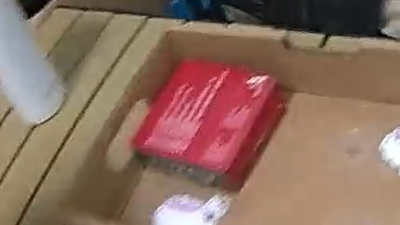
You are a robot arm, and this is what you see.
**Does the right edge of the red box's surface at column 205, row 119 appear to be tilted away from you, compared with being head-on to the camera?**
No.

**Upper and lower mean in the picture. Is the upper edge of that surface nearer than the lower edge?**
No.

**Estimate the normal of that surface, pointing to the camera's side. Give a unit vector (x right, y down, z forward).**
(-0.33, -0.62, -0.71)

